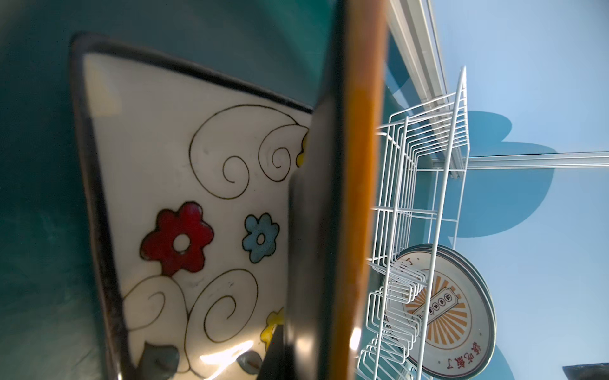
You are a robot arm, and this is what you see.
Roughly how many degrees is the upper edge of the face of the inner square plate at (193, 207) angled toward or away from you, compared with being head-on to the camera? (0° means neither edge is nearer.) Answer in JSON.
{"direction": "toward", "degrees": 6}
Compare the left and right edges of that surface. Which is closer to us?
Left.
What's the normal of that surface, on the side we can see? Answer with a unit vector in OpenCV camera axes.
(0.80, 0.05, -0.60)
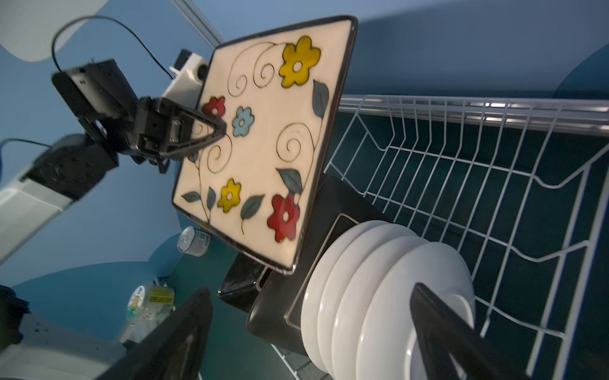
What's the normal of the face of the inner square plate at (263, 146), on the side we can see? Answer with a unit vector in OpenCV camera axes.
(-0.49, -0.10, -0.87)
